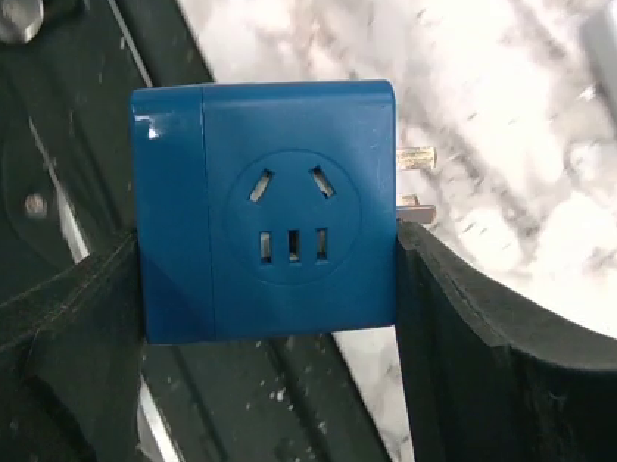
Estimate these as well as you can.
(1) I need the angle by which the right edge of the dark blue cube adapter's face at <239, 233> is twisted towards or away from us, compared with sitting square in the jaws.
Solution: 7° away from us
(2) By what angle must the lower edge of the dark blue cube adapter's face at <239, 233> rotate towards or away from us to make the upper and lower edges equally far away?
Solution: turn it 10° towards us
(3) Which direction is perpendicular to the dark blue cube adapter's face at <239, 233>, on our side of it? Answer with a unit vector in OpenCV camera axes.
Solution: [0.11, 0.17, -0.98]
